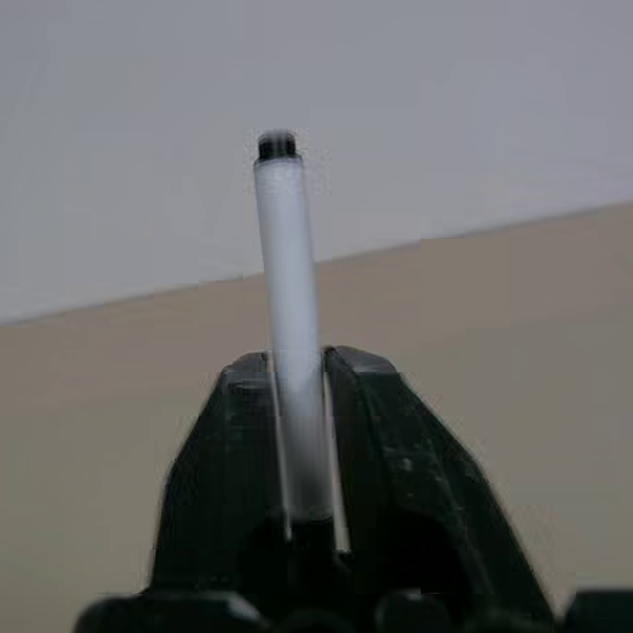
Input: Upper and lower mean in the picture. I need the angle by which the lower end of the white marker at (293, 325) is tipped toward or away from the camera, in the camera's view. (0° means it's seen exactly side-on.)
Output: Away from the camera by 1 deg
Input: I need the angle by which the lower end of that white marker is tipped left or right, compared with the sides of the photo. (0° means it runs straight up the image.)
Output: Right by 6 deg
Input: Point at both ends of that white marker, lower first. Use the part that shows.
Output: (312, 521) and (274, 133)
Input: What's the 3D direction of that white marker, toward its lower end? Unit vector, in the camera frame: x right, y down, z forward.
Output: [0.10, 1.00, 0.00]
